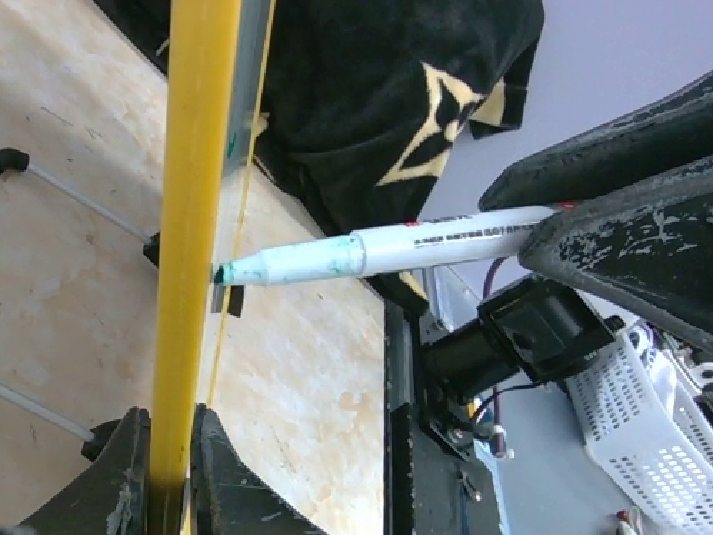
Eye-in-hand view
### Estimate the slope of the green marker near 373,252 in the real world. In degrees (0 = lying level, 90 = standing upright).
42°

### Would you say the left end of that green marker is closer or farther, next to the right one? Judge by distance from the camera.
closer

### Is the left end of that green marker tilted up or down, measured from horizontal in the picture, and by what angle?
down by 8°

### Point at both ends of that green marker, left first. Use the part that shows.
211,275 and 562,225

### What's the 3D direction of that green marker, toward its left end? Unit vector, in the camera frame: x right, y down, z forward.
[-0.93, 0.12, -0.35]

